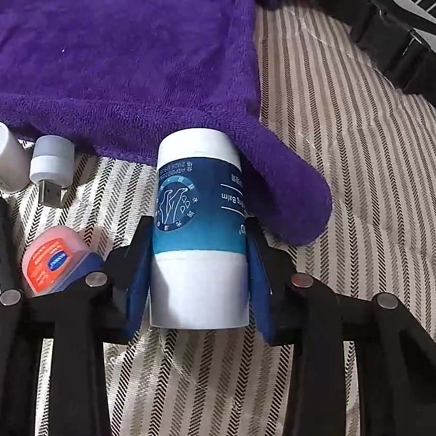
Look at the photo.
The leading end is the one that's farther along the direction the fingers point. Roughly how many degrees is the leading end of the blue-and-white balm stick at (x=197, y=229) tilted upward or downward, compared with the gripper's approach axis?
45° up

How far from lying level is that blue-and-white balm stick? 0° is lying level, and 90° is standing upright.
4°

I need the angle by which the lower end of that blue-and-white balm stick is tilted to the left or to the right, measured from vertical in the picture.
1° left

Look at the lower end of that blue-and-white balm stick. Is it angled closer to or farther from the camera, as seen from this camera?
closer

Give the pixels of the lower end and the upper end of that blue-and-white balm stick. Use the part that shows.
(x=196, y=330) and (x=199, y=128)

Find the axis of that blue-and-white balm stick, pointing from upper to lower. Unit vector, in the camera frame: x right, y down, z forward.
[0.01, 0.96, -0.28]

